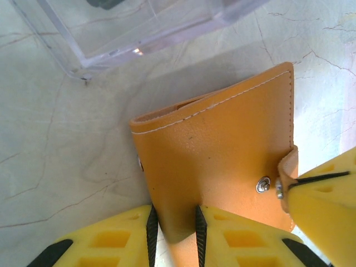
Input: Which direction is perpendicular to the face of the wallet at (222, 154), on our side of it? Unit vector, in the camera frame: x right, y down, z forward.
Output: x=0.47, y=0.26, z=-0.84
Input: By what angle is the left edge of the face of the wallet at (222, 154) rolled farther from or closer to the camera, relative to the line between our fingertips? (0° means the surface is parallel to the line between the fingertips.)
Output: closer by 27°
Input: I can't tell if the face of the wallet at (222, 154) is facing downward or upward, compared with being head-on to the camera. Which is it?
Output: down
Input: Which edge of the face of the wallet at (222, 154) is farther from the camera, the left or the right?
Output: right
